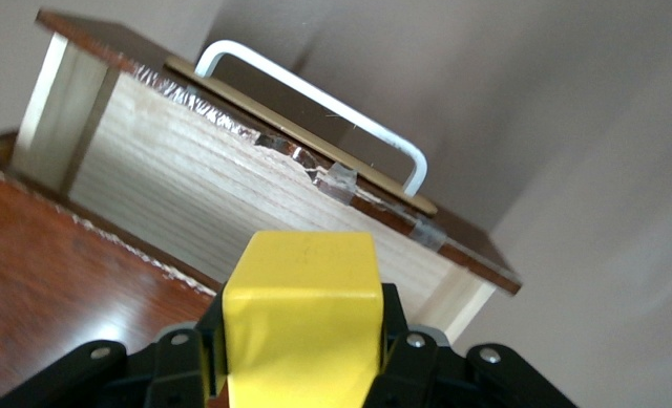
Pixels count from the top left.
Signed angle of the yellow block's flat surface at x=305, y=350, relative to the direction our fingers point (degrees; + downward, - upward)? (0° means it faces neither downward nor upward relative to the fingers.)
4
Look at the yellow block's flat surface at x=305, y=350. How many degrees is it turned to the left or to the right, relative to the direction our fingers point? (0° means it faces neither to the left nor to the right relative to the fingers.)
1 deg left.
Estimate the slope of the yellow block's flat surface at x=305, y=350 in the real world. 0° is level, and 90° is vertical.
6 deg.
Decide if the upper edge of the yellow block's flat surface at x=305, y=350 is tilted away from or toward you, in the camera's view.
Toward.
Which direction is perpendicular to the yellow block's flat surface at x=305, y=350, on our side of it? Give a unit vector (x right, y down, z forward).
[-0.01, 0.30, -0.96]
